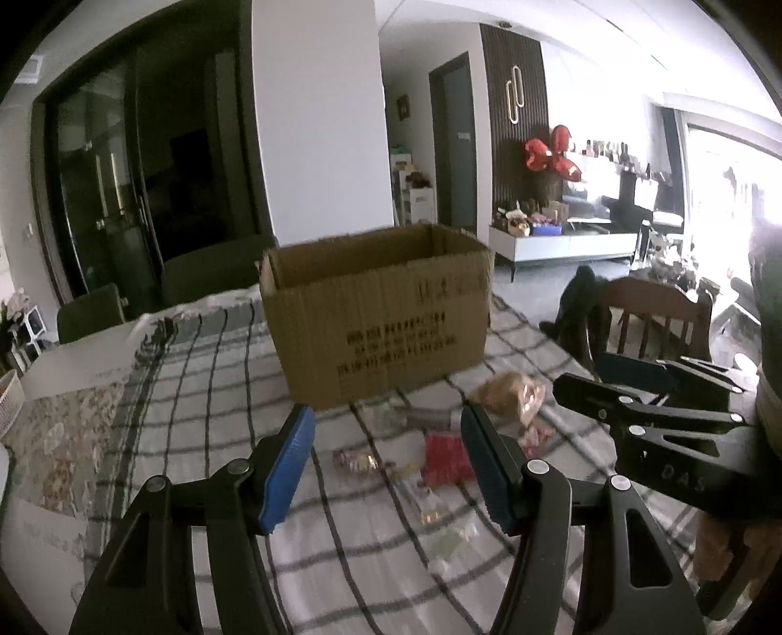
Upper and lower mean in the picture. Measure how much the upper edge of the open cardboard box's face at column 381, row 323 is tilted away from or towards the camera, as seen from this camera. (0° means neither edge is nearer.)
towards by 32 degrees
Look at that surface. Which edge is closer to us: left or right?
left
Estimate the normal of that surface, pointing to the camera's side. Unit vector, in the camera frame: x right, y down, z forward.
(0.32, 0.49, -0.81)
